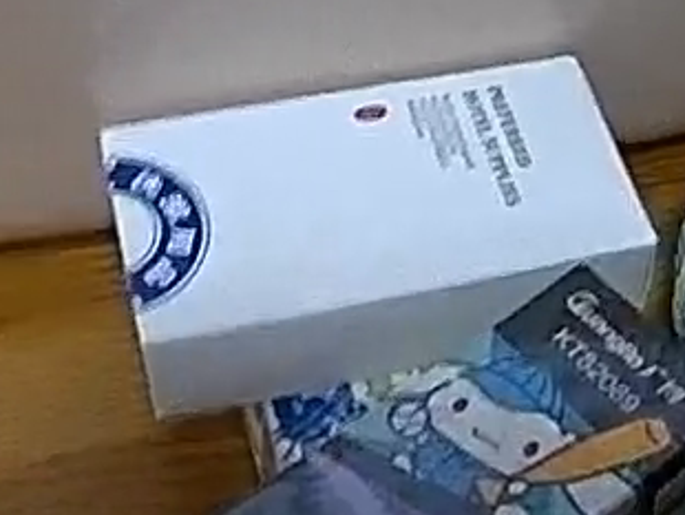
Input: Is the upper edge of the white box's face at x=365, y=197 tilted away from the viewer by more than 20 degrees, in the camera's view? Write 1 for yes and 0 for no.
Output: 1
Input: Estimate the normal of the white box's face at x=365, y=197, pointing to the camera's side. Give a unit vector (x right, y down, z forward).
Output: (0.04, -0.56, -0.83)
